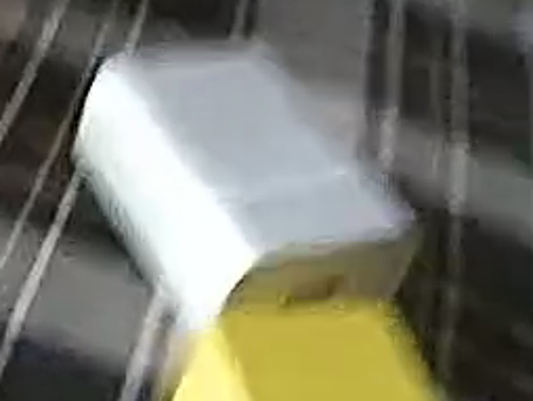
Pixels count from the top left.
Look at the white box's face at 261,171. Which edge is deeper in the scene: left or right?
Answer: Right.
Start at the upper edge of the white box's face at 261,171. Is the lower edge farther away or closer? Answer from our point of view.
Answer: Closer.
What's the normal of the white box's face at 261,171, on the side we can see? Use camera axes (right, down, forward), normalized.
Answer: (0.30, -0.74, -0.60)
